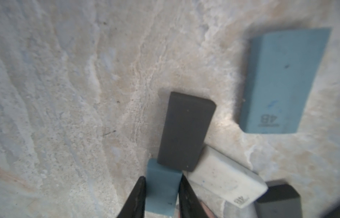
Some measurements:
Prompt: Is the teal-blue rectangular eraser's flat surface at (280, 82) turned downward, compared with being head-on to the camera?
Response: Yes

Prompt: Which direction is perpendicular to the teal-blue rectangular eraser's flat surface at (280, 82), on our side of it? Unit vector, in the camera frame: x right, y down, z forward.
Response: (-0.08, 0.35, -0.93)

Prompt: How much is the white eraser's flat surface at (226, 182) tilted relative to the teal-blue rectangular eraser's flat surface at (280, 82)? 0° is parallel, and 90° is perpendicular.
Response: 1 degree

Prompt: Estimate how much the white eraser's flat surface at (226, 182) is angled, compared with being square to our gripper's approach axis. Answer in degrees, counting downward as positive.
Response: -4

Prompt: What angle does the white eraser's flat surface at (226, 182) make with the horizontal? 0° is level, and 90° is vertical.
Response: 2 degrees

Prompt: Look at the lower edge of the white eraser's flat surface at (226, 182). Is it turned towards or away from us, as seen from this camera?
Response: Away

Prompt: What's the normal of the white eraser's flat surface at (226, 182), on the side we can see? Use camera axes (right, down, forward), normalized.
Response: (-0.10, 0.37, -0.93)

